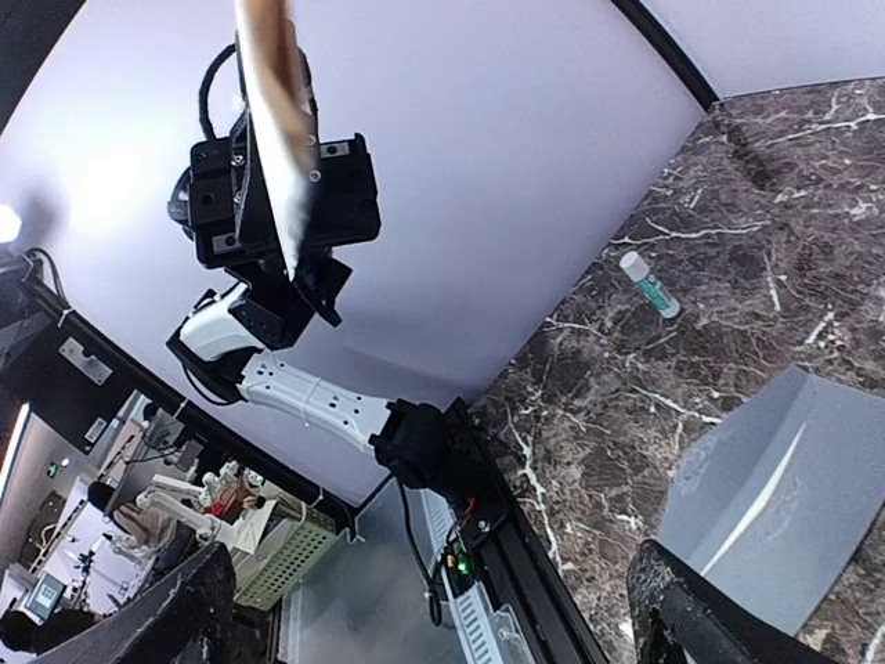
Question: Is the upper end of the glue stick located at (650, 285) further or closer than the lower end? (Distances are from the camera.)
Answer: closer

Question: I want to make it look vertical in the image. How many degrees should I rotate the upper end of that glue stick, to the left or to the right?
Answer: turn it right by 40°

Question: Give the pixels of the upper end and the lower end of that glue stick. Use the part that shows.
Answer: (624, 255) and (675, 316)

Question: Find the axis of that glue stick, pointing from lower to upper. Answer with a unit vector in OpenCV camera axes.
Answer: [-0.74, -0.59, -0.31]

